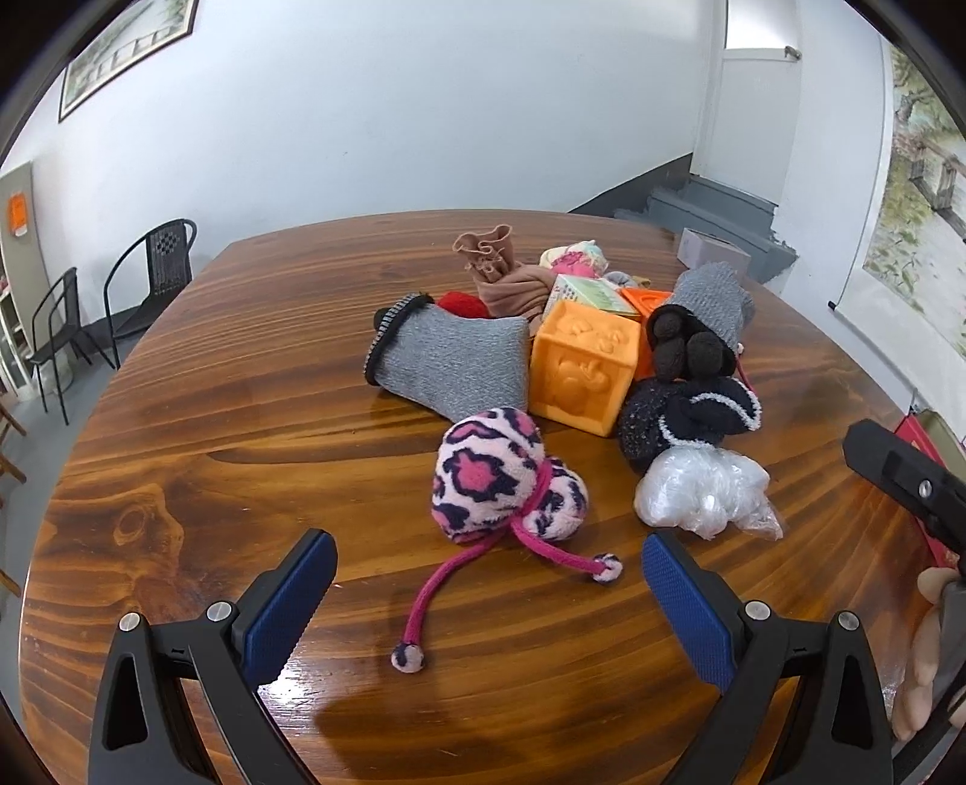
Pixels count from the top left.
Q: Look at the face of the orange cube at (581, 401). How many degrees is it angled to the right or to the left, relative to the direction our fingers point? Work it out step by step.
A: Normal (right, down, forward): (-0.40, 0.52, -0.76)
Fingers: (0.01, -0.18, 0.98)
Result: Left by 25 degrees.
